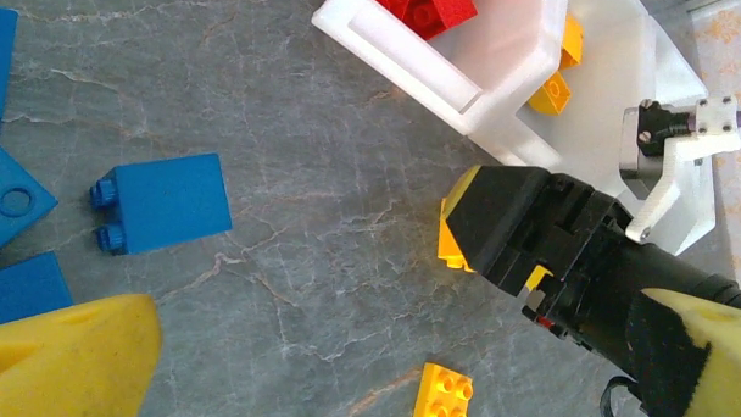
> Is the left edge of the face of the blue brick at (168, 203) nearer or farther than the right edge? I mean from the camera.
nearer
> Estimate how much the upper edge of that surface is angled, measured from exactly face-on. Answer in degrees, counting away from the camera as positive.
6
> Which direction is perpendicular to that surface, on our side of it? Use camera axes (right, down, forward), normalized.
x=0.61, y=-0.09, z=-0.79
